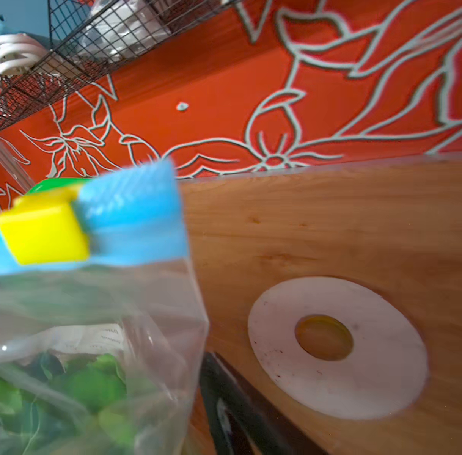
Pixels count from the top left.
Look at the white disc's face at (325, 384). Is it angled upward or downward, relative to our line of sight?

Upward

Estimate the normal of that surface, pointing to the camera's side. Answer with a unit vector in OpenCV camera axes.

x=-0.24, y=-0.62, z=-0.75

